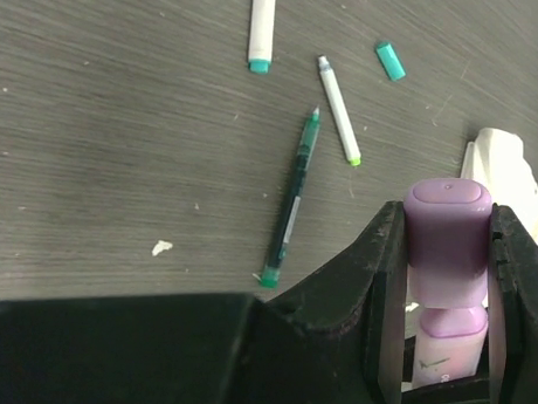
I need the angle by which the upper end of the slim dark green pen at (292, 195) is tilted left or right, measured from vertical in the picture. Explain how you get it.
Ends: upper (316, 108); lower (267, 287)
Result: right by 15°
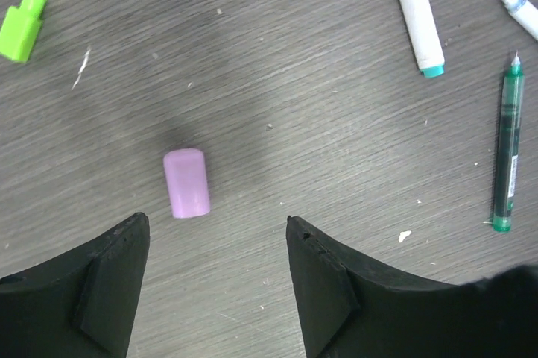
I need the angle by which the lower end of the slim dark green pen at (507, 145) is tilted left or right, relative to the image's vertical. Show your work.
Ends: lower (500, 232); upper (516, 53)
Result: left by 5°
